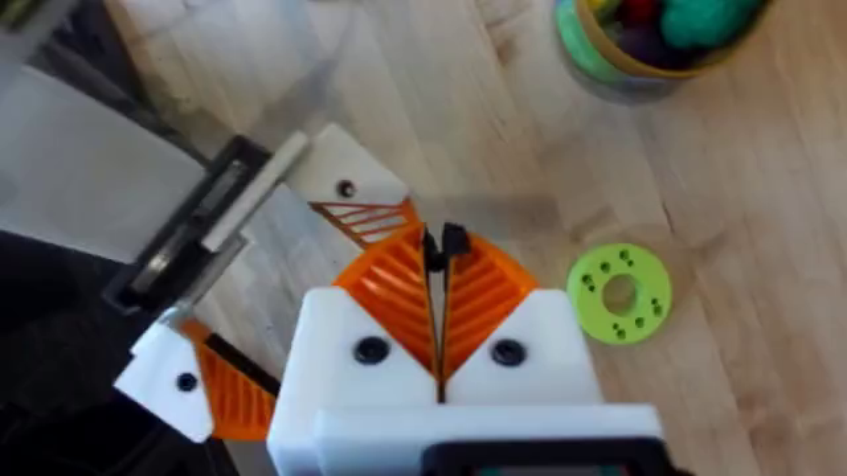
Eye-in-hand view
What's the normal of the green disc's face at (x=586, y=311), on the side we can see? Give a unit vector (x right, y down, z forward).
(0.04, 0.00, -1.00)
